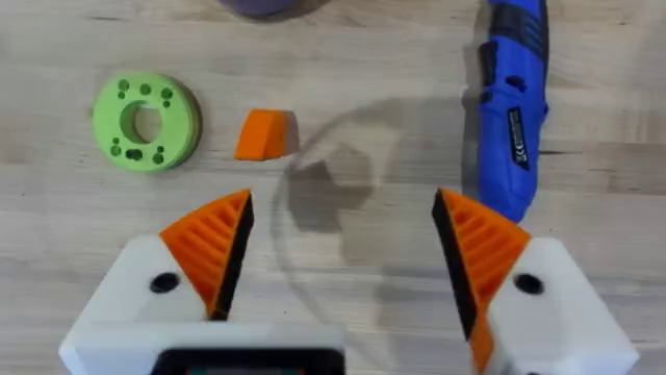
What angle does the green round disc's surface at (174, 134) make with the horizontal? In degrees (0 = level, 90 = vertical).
1 degree
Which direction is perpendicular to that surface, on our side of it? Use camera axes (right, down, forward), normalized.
x=-0.04, y=0.12, z=-0.99
